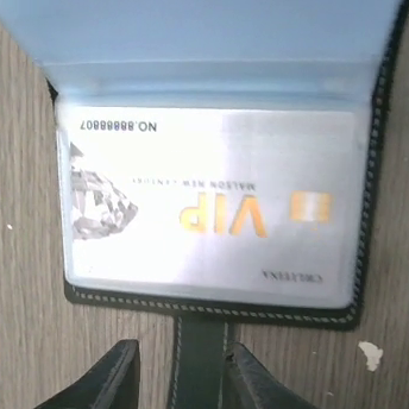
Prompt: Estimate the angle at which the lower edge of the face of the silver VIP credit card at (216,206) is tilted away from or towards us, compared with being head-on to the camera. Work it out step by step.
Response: Normal (right, down, forward): [-0.20, 0.18, -0.96]
Result: 11° away

